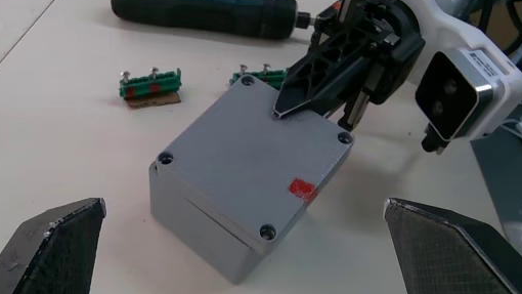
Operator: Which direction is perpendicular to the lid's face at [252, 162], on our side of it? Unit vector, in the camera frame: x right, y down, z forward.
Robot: x=0.13, y=-0.61, z=-0.78
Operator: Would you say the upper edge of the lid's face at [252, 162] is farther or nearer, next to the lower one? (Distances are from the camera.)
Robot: Farther.
